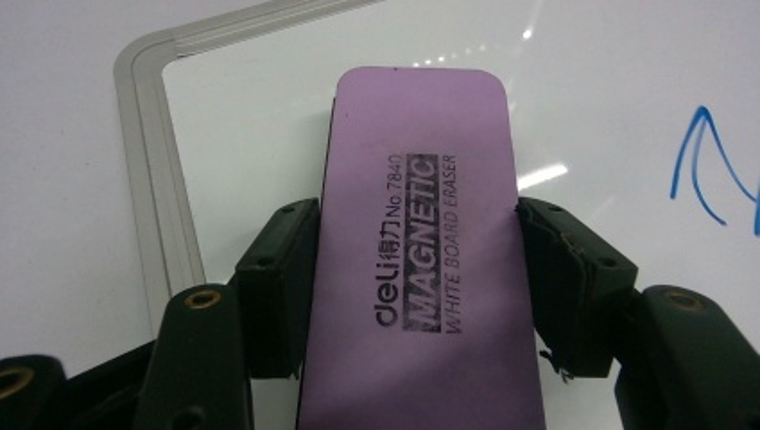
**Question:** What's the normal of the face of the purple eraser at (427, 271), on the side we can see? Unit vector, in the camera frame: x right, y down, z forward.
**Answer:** (-0.01, -0.36, -0.93)

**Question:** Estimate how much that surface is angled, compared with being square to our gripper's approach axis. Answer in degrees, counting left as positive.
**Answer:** 1

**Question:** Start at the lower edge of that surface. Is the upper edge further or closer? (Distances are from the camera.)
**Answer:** further

